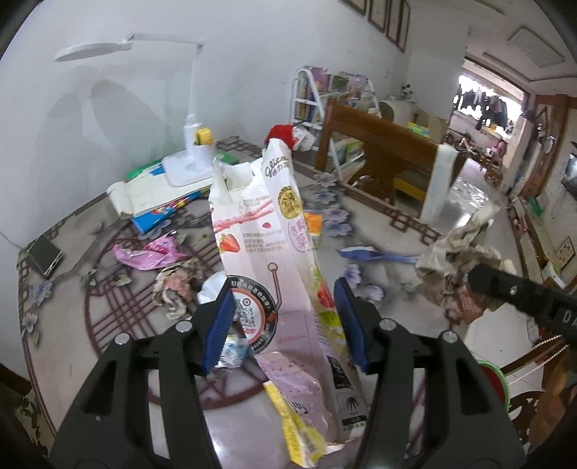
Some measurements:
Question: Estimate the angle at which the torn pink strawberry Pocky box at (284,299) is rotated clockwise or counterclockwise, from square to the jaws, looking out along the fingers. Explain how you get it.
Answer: Ends: upper (237,148); lower (339,442)
Axis, lower to upper (right, down, forward): [-0.32, -0.93, 0.20]
Fingers: [-0.02, -0.30, 0.95]
Result: counterclockwise by 21°

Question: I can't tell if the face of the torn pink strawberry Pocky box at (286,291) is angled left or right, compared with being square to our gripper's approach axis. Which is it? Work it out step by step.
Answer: Normal (right, down, forward): [-0.31, -0.08, -0.95]
Fingers: [-0.02, -0.30, 0.95]
Result: left

